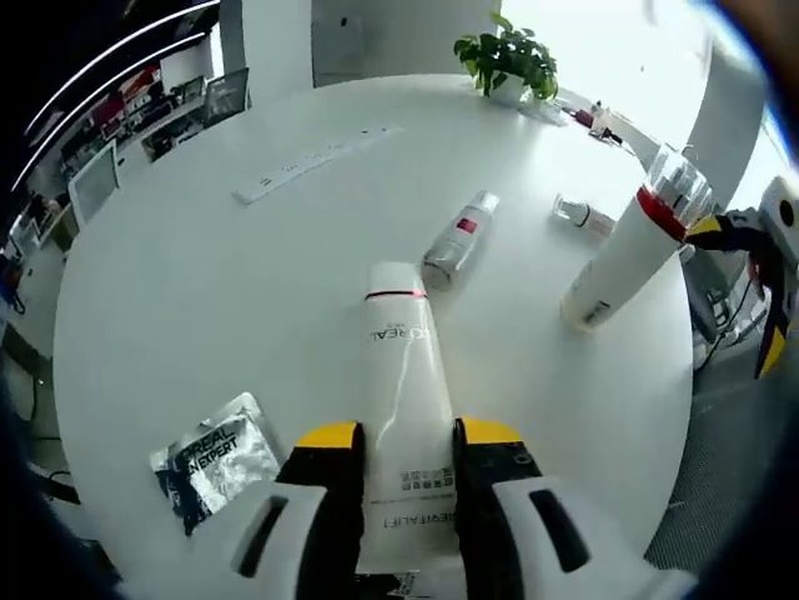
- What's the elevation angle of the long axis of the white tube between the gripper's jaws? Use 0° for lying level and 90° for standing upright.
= 7°.
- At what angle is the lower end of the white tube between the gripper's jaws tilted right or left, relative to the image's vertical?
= Right by 3°.
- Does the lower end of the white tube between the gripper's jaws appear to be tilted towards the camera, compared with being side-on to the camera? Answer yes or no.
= Yes.
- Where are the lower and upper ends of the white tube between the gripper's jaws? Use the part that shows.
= (412, 571) and (394, 262)
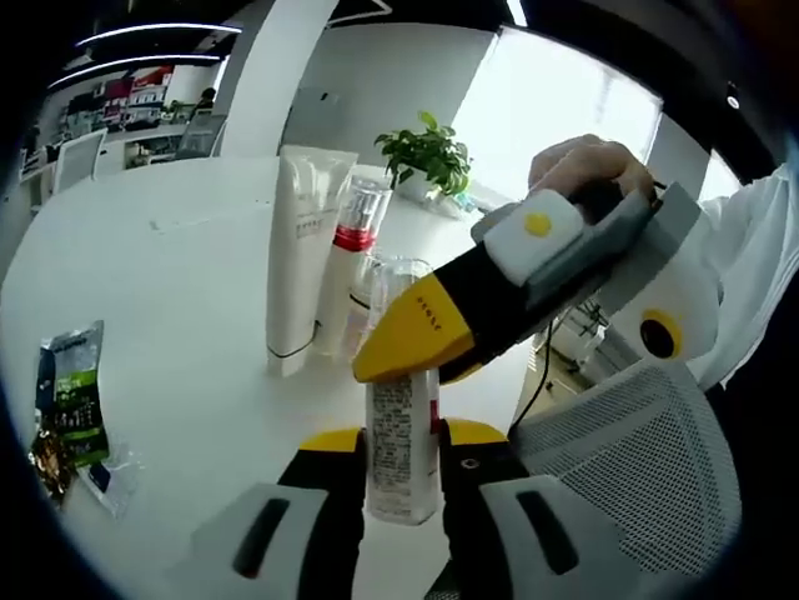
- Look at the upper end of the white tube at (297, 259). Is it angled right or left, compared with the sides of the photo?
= Right.
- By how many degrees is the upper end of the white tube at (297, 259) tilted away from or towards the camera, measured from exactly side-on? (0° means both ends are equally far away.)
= Towards the camera by 34°.
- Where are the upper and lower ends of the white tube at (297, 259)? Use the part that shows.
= (322, 146) and (286, 375)
